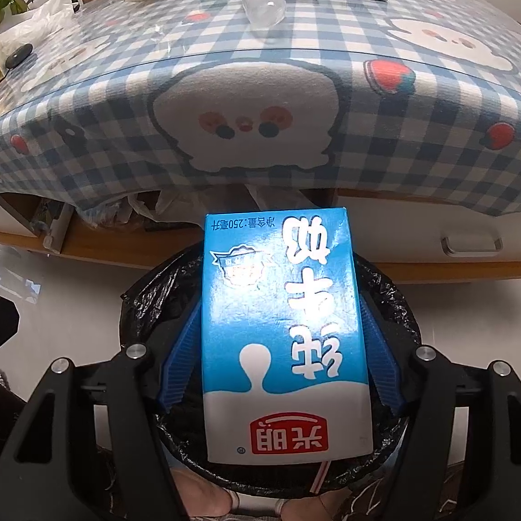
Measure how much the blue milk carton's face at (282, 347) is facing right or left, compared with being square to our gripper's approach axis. 1 deg right
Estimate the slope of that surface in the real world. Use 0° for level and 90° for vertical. 2 deg
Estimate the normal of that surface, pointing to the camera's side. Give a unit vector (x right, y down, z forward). [-0.07, -0.36, -0.93]
